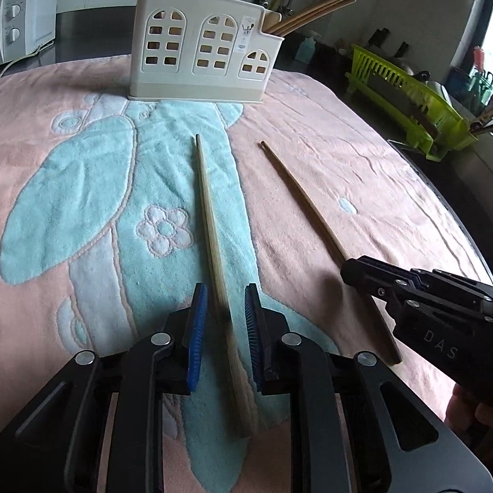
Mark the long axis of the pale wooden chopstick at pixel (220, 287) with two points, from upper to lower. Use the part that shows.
(196, 134) and (248, 436)

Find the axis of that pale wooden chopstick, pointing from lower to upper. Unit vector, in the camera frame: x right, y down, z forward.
(-0.21, -0.84, 0.50)

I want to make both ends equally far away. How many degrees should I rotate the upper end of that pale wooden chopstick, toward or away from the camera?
turn it 33° toward the camera

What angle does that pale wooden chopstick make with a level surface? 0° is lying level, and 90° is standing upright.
1°

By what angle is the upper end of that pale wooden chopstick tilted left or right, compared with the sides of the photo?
10° left

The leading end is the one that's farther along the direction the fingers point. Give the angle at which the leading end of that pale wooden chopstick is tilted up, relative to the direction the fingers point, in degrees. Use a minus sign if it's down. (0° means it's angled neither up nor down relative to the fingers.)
39

